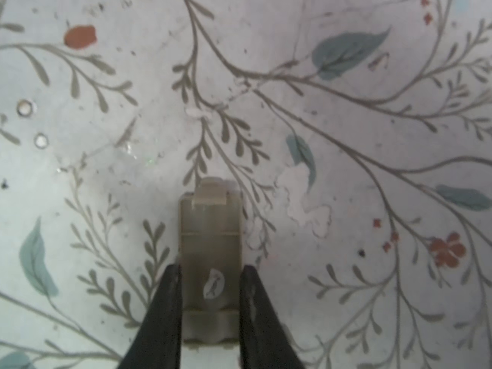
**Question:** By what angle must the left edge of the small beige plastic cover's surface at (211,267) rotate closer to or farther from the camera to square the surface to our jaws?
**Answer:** Turn it 6 degrees farther from the camera

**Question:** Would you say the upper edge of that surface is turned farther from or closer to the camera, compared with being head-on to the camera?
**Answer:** Closer

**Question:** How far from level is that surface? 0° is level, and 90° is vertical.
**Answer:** 7 degrees

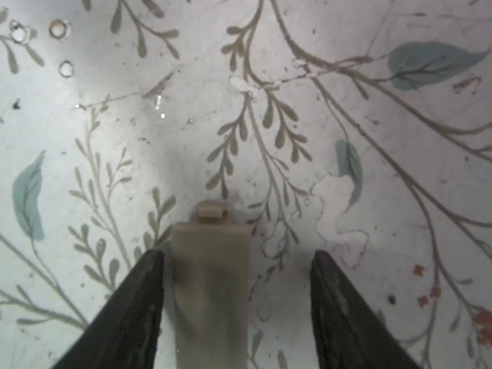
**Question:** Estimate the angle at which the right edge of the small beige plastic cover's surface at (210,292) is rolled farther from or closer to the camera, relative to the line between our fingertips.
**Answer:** 2 degrees closer

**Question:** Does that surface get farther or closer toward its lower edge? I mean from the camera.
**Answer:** Farther

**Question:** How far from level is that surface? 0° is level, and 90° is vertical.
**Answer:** 2 degrees

